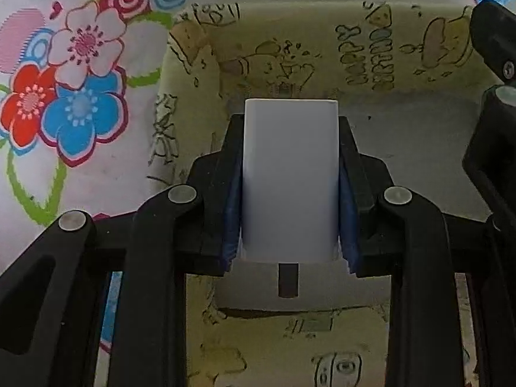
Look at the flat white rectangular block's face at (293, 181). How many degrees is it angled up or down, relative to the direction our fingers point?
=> Up by 35 deg
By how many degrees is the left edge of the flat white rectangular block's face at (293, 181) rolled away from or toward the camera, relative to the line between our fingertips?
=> 0 deg
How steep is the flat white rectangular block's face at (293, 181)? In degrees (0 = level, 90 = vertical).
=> 11 deg
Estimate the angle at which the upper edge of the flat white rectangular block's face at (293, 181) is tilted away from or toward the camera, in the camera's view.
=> Toward by 4 deg
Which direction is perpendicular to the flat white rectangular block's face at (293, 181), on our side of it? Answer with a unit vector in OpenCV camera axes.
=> x=-0.05, y=0.10, z=-0.99
